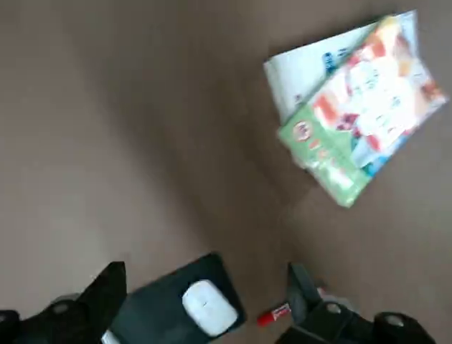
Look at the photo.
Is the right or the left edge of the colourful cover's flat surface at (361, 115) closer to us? left
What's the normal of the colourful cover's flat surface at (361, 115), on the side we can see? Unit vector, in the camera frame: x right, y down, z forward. [0.26, 0.16, -0.95]
